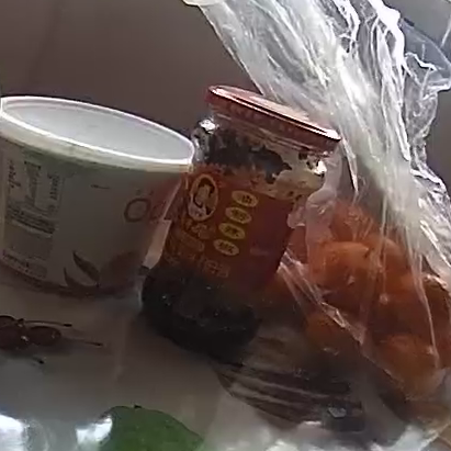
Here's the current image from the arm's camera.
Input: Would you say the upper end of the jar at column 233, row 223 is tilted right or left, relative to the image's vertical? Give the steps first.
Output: Ends: upper column 272, row 99; lower column 192, row 348
Result: right
